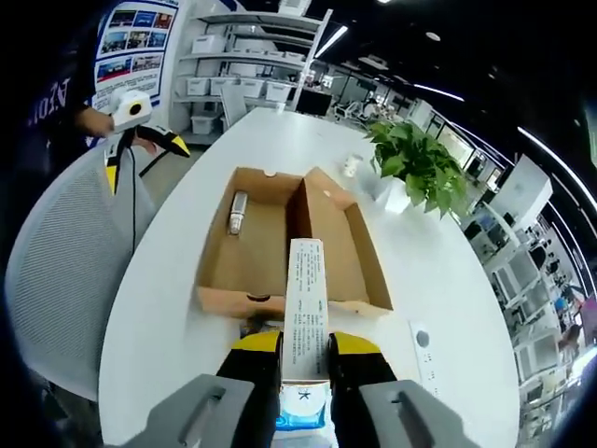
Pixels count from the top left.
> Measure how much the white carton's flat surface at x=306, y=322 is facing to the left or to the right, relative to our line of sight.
Right by 6 degrees
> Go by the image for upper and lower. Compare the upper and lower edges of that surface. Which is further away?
Upper
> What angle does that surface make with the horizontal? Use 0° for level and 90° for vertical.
12 degrees
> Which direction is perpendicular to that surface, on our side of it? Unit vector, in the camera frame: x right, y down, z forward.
(0.07, -0.79, -0.61)
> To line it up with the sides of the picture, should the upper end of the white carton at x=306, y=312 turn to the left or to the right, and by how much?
Turn it left by 2 degrees
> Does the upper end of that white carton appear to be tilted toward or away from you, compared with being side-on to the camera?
Away
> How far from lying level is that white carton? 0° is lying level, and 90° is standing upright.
4 degrees
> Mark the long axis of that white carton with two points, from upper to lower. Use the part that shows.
x=308, y=239 and x=303, y=384
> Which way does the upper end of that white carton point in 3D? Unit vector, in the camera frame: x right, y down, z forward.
(0.06, -0.61, 0.79)
